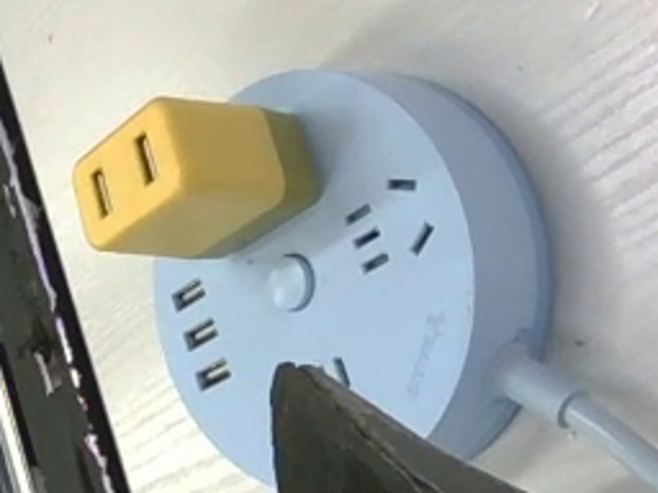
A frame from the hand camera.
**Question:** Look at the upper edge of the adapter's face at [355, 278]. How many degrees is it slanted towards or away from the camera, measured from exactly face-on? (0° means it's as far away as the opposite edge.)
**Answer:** 1° towards.

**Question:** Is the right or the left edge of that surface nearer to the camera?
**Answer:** Right.

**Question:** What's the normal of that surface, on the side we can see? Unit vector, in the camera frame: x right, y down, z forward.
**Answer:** [-0.65, 0.00, -0.76]

